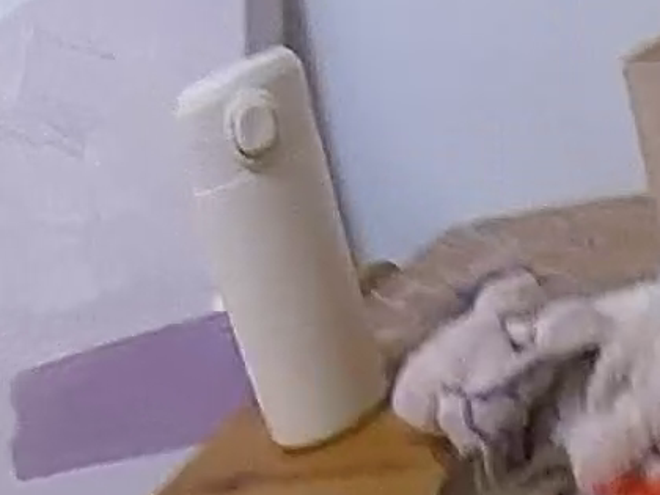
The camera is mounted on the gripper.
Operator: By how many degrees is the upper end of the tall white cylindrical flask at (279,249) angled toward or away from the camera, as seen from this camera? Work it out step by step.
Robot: Ends: upper (240,59); lower (332,437)
Axis, lower to upper (right, down, forward): (-0.28, -0.92, -0.27)
Result: 15 degrees toward.
